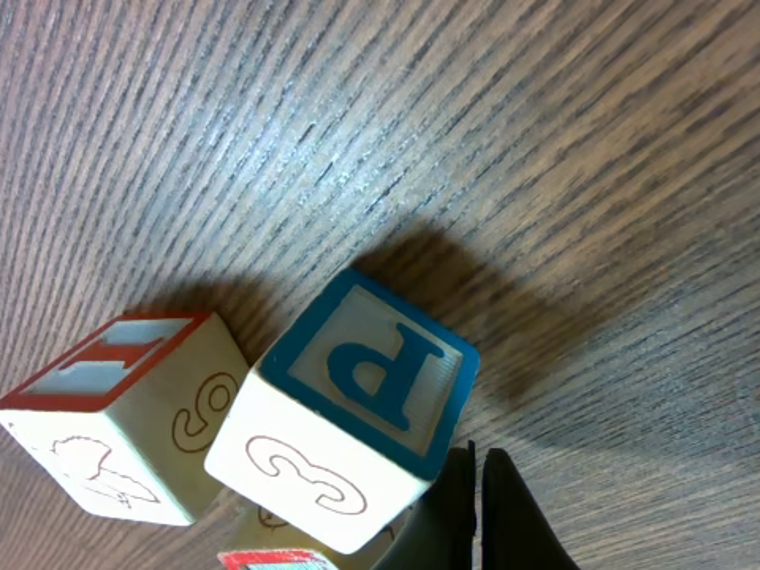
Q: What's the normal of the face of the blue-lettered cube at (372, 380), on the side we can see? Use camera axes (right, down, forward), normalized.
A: x=0.33, y=-0.54, z=-0.77
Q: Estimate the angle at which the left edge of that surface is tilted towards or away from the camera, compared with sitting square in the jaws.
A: towards by 28°
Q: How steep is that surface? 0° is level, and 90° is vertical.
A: 81°
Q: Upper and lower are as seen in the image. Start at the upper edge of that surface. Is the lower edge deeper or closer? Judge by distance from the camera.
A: closer
